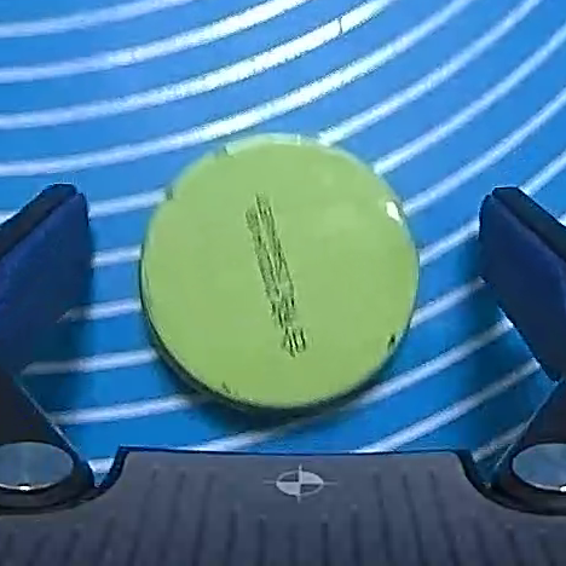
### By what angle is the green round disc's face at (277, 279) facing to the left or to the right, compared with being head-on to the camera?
4 degrees to the right

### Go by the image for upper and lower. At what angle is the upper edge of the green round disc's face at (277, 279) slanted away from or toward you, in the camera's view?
4 degrees away from me

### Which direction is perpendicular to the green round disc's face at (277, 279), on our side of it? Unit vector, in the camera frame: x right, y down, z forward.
[0.08, -0.06, -0.99]

